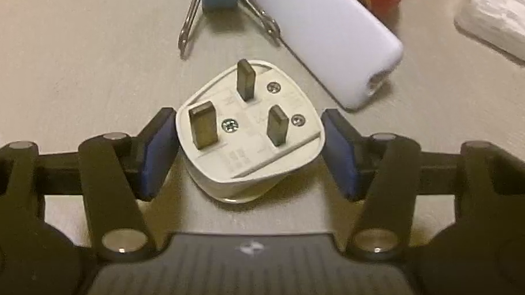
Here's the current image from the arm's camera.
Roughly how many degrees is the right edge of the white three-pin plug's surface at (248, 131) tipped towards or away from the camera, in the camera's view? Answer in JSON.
{"direction": "towards", "degrees": 3}
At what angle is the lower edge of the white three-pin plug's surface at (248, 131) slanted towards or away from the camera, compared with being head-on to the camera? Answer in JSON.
{"direction": "towards", "degrees": 32}
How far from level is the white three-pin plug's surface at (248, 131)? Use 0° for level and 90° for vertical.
7°
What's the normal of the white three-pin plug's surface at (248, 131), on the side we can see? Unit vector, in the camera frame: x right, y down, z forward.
[-0.02, -0.49, -0.87]
